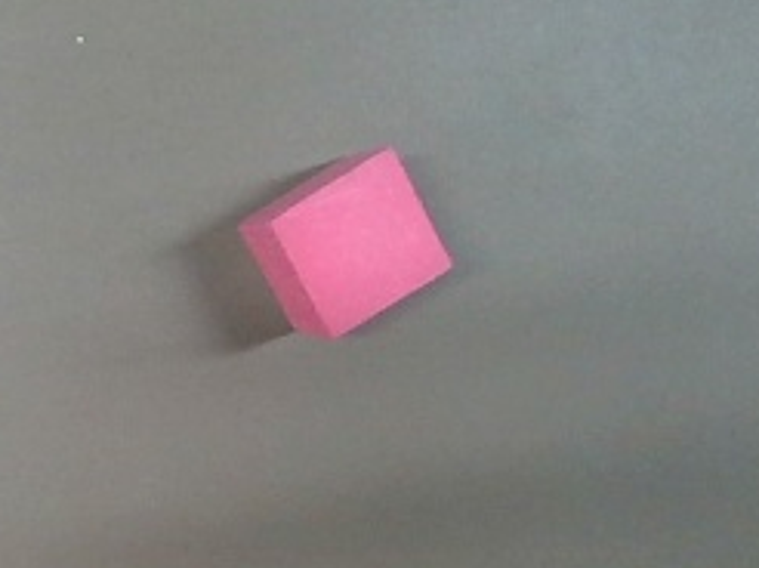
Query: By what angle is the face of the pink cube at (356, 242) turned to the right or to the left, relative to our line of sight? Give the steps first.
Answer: Normal (right, down, forward): x=0.30, y=0.03, z=-0.95
Result: 17° right
